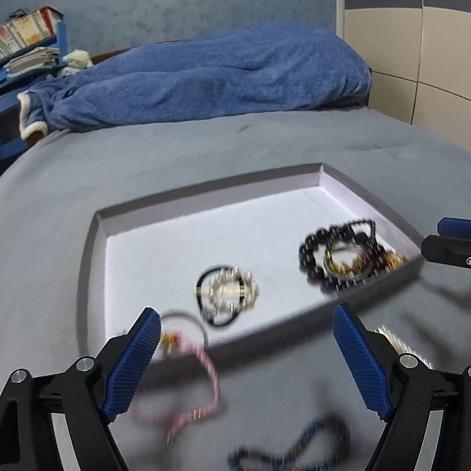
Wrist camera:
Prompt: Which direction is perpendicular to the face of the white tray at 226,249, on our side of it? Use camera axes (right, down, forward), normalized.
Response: (-0.05, -0.78, -0.63)

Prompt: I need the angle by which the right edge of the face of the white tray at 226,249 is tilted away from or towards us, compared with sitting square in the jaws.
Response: Towards us by 2°.

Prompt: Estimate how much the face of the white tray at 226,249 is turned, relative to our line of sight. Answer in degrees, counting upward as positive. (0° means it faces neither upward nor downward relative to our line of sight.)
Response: 48

